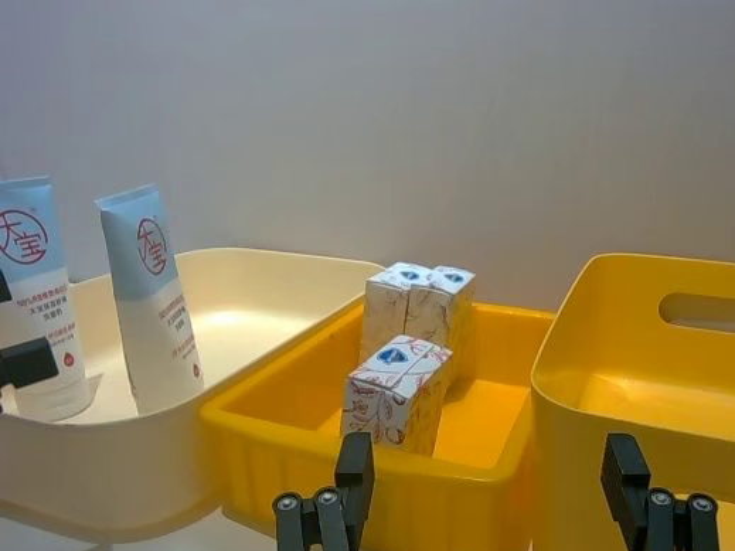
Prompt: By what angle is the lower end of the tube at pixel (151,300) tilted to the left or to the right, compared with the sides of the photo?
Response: Right by 11 deg

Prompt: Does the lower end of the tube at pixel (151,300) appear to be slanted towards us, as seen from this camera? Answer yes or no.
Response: No

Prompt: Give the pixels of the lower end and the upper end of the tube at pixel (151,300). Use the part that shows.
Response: (172,407) and (129,187)

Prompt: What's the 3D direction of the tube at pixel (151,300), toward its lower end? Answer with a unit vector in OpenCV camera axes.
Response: [0.06, 0.98, 0.19]

